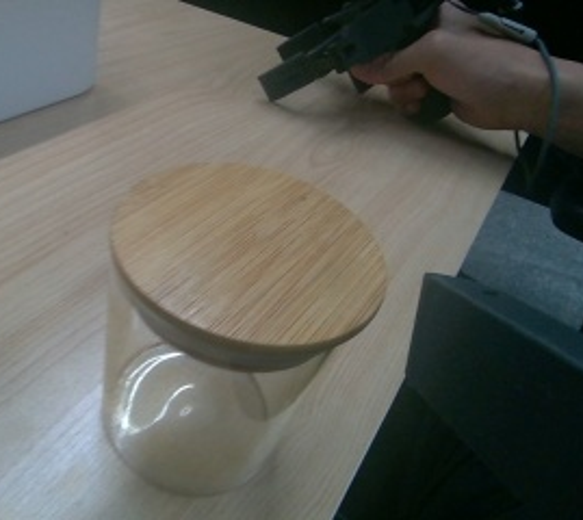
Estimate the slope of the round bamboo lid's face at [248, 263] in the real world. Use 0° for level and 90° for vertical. 1°
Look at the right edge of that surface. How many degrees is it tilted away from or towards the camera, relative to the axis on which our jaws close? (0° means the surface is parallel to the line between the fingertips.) 5° away from the camera
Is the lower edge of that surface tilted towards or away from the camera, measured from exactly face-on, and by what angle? 48° towards the camera
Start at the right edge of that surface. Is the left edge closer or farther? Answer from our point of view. closer
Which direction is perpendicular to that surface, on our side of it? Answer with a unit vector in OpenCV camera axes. [0.28, -0.73, -0.63]
